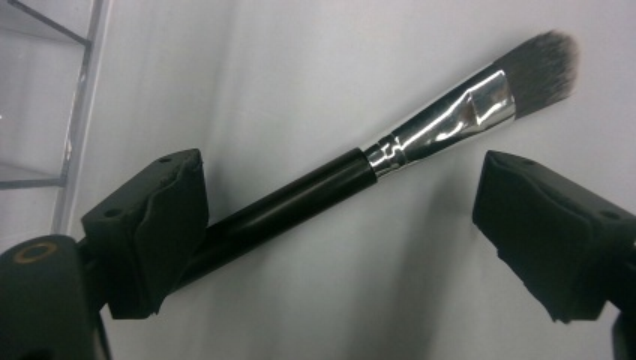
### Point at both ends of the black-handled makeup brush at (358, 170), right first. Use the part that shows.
(580, 51) and (171, 270)

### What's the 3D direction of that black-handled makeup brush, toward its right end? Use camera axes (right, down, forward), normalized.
[0.88, -0.47, 0.00]

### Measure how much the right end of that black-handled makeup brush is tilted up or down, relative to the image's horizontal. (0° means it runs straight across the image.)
28 degrees up

